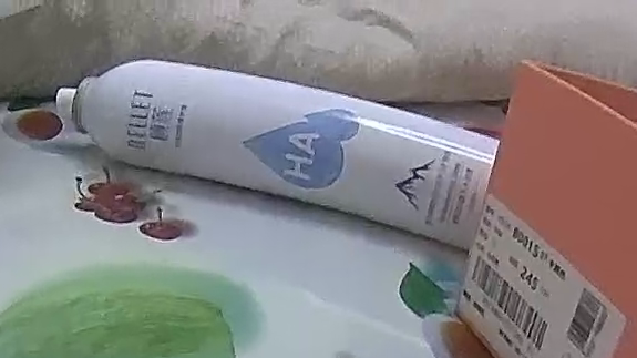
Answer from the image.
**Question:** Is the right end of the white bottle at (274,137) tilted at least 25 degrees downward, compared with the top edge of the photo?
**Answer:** nope

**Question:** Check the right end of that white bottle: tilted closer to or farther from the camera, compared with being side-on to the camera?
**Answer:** closer

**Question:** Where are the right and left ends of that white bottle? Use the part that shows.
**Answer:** (486,200) and (57,99)

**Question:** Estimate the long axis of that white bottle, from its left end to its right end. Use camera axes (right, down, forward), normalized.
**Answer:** (0.95, 0.26, -0.16)

